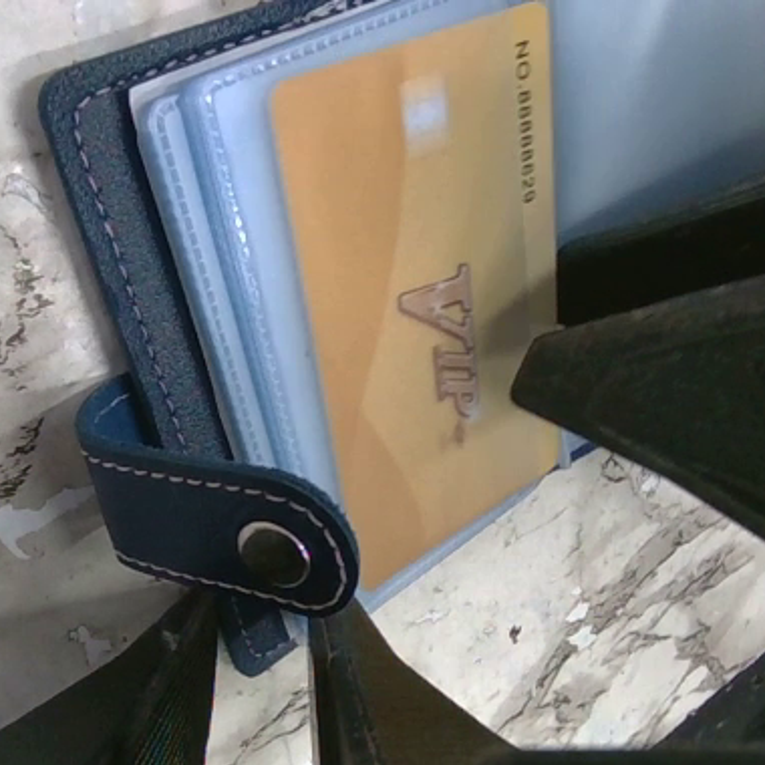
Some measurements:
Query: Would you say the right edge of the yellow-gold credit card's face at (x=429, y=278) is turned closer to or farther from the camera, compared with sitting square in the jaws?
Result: farther
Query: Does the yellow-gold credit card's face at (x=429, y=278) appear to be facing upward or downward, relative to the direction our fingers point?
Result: up
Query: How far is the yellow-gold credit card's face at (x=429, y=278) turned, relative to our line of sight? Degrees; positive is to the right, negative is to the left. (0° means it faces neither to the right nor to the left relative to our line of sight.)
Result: 45
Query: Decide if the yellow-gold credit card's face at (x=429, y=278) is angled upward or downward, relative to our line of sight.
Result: down
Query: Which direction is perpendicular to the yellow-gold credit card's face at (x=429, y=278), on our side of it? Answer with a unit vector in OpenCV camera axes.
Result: x=0.66, y=0.26, z=-0.71
